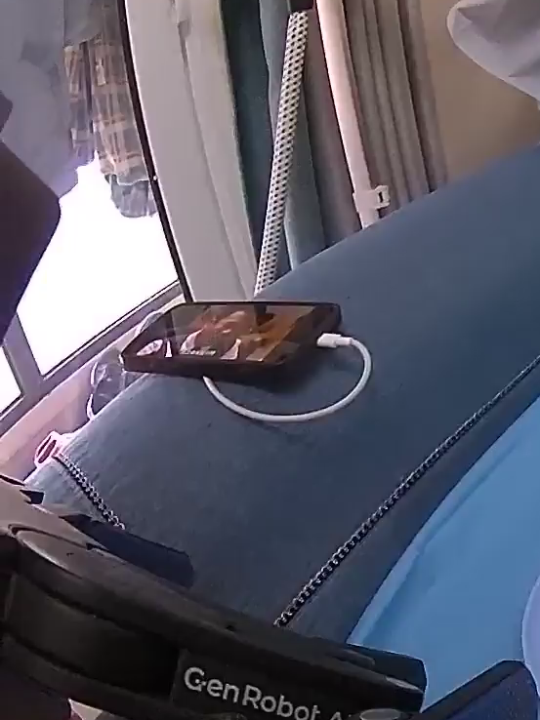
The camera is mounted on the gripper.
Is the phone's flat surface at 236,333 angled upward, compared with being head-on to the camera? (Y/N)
Y
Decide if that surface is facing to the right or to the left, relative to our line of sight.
Left
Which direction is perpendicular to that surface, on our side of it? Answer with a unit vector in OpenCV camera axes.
[-0.27, -0.85, -0.45]
